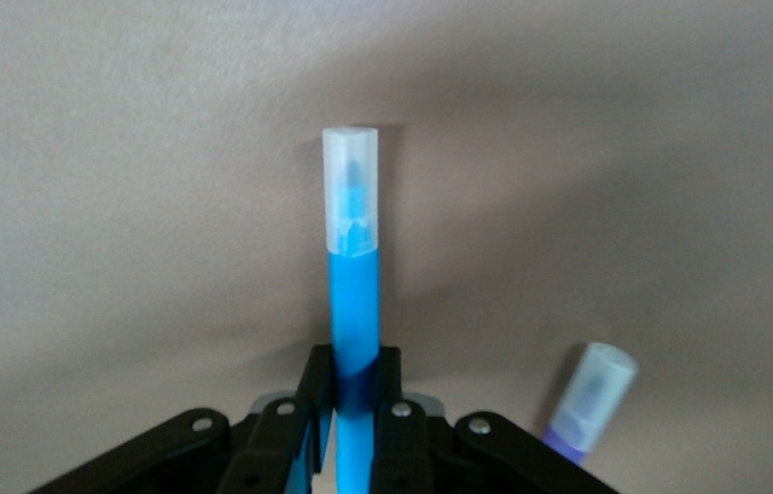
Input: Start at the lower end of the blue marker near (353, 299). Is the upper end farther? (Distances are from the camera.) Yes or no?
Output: no
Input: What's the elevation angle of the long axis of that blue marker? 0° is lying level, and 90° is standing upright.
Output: 3°
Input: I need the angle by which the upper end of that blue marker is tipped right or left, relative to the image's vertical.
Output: left by 1°
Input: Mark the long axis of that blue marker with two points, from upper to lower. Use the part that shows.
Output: (352, 128) and (356, 493)
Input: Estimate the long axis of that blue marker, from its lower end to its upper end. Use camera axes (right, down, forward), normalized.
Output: (0.01, -0.95, -0.31)
